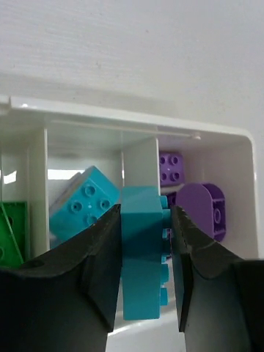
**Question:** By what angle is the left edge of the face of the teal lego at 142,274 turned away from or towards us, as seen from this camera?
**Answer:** 5° towards us

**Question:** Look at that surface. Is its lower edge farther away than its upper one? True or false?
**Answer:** true

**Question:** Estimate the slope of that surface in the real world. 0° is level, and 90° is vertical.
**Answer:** 34°

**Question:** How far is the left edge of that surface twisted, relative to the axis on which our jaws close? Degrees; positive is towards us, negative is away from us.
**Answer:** 8

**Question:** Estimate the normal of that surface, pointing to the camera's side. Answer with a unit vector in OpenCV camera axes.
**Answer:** x=0.03, y=0.29, z=-0.96

